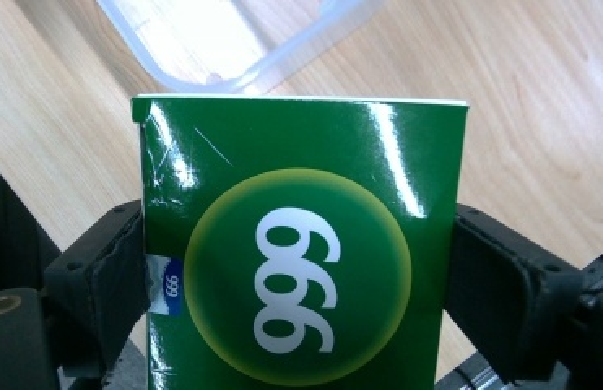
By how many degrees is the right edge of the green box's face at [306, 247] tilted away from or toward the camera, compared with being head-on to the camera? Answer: Away by 5°
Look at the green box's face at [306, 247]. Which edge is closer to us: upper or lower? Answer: Upper
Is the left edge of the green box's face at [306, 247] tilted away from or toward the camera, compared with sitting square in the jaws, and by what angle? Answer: Away by 3°
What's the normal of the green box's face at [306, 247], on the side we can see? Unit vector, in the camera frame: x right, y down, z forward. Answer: (0.07, 0.15, -0.99)
